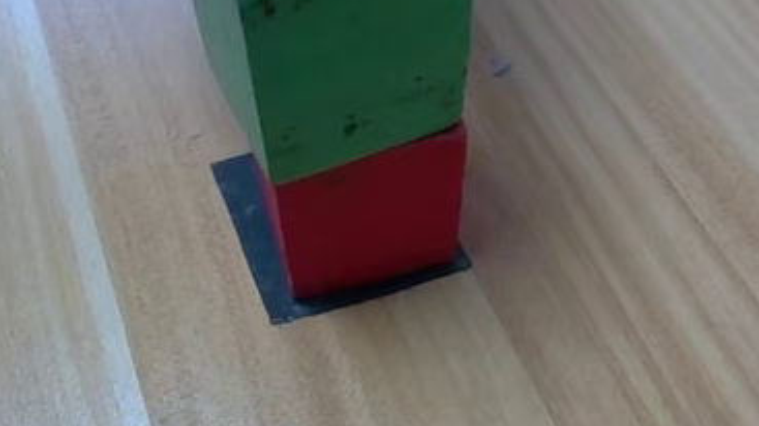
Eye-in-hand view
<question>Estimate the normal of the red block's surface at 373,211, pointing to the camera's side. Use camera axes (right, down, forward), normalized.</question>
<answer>[0.29, 0.68, -0.67]</answer>
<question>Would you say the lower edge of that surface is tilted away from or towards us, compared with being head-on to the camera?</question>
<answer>Away from us.</answer>
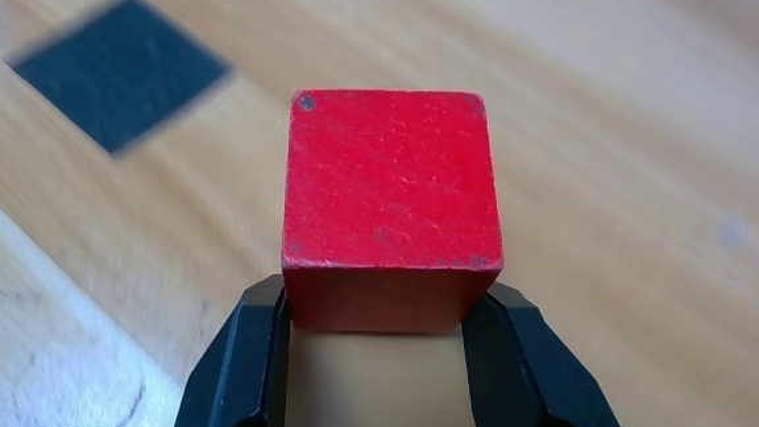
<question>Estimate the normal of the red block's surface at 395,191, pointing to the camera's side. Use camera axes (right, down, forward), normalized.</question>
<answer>[0.10, -0.46, -0.88]</answer>
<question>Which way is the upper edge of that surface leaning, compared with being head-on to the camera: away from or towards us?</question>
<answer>Away from us.</answer>
